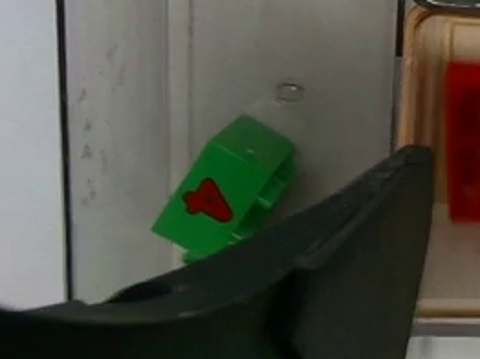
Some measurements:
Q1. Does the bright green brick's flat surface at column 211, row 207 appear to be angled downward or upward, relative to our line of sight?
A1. Downward.

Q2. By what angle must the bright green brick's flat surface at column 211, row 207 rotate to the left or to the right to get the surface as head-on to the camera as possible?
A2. Turn it 16 degrees to the right.

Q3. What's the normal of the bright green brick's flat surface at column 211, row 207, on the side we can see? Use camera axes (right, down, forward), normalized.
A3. (-0.24, 0.30, -0.92)

